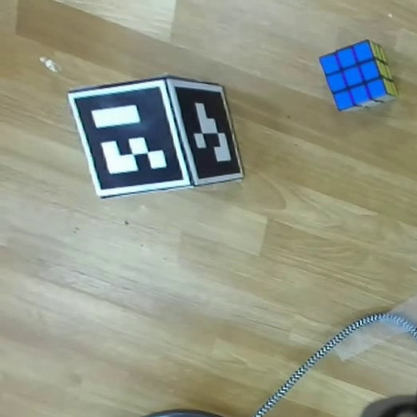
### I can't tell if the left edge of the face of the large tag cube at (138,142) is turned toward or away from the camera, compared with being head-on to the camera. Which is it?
Away.

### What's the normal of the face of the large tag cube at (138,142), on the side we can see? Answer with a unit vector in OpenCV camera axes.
x=-0.52, y=0.13, z=-0.84

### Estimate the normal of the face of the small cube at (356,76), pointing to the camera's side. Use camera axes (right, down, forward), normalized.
x=-0.45, y=0.22, z=-0.86

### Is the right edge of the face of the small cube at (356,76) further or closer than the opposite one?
Closer.

